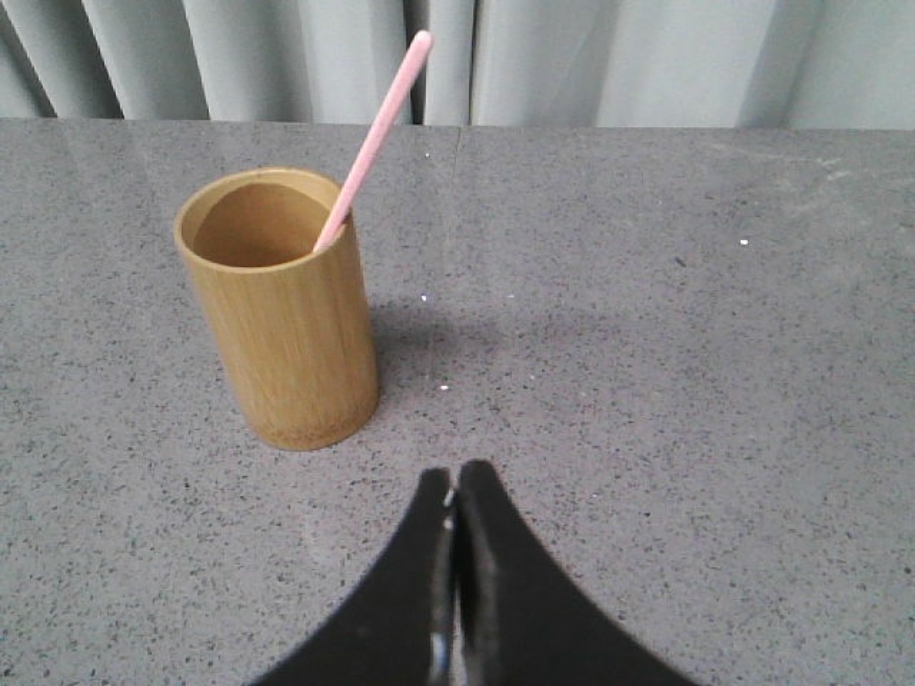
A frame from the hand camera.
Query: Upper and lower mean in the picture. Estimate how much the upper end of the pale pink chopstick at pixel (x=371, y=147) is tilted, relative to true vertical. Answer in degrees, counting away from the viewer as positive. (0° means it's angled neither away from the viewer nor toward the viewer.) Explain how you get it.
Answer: Ends: upper (x=428, y=32); lower (x=317, y=254)
Axis, lower to upper (right, down, forward): x=0.47, y=-0.60, z=-0.64
Up: x=-0.01, y=-0.70, z=-0.72
Result: -6
